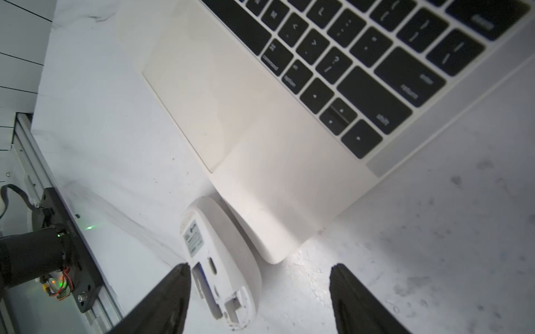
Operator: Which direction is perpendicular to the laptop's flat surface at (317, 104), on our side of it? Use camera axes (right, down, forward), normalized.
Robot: (-0.40, 0.06, -0.92)
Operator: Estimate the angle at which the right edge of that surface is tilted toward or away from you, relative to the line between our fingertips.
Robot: 25° toward
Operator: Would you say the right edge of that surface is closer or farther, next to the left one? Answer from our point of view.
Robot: closer
